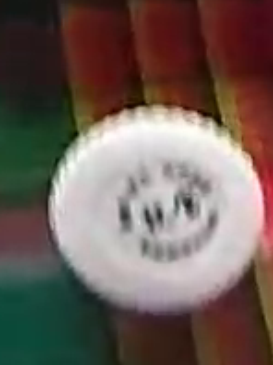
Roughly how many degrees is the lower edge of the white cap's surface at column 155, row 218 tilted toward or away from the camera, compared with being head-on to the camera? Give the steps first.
Normal (right, down, forward): x=0.11, y=-0.03, z=-0.99
Result: 0°
